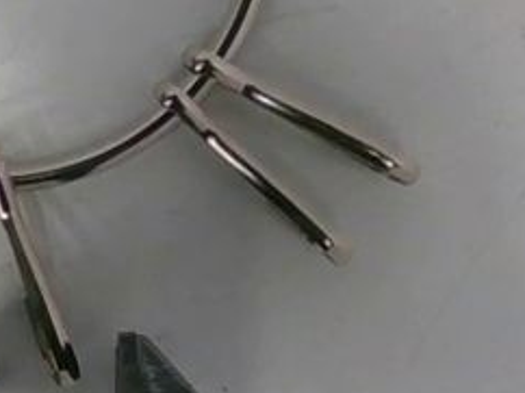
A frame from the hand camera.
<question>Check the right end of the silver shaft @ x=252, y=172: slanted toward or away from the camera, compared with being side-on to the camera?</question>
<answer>away</answer>
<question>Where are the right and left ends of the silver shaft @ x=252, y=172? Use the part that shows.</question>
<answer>x=347, y=260 and x=160, y=86</answer>
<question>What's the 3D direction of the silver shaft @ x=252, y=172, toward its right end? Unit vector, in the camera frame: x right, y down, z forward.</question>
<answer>(0.70, 0.67, 0.25)</answer>
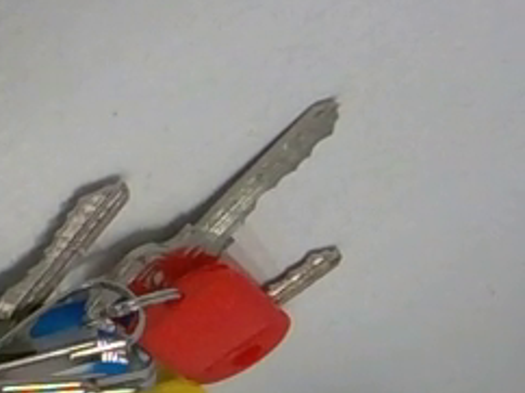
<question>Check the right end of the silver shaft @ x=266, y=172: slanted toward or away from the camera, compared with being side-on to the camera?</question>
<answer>toward</answer>
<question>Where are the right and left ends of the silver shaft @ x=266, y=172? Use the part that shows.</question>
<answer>x=337, y=101 and x=199, y=238</answer>
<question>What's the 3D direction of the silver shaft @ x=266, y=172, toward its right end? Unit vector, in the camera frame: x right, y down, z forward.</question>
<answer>(0.64, -0.75, -0.16)</answer>
